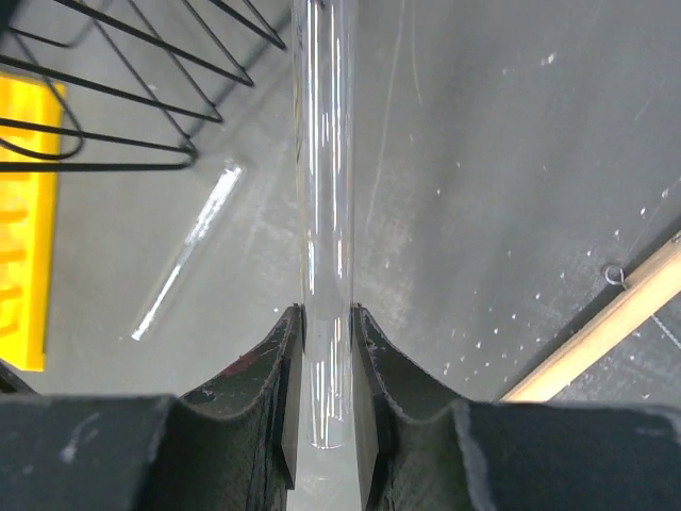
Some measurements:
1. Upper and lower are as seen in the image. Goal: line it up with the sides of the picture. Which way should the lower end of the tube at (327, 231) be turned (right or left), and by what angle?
Turn it left by 2 deg
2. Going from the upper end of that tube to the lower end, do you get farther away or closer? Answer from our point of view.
Farther away
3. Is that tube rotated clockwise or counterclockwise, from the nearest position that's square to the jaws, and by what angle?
Counterclockwise by 2 deg
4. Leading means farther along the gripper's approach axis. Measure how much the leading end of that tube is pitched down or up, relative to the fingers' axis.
Up by 62 deg
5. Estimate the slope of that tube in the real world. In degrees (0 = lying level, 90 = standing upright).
13 deg
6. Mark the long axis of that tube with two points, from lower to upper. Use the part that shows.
(333, 448) and (320, 0)
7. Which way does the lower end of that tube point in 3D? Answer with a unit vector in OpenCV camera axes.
x=0.01, y=0.93, z=0.37
